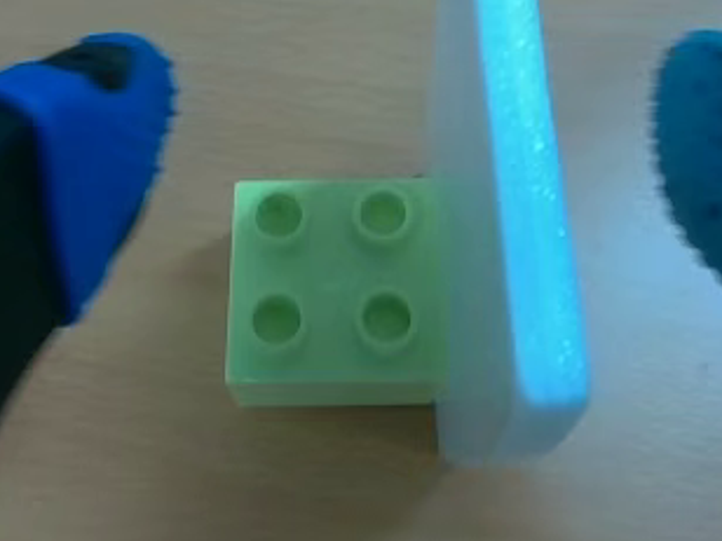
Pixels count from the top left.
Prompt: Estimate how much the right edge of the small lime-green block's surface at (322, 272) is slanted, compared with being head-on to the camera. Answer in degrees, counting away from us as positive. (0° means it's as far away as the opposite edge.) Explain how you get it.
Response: Normal (right, down, forward): [-0.03, -0.33, -0.95]
Result: -4

